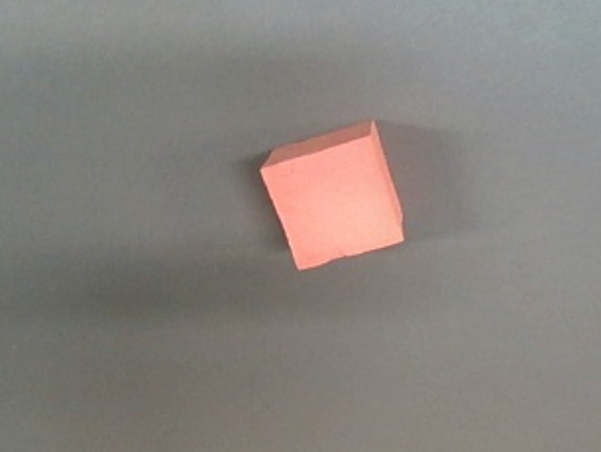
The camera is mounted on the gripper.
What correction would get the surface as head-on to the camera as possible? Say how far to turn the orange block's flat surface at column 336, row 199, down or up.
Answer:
Turn it 15 degrees up.
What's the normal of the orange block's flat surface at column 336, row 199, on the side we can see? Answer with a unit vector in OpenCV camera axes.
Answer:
(-0.14, 0.30, -0.94)
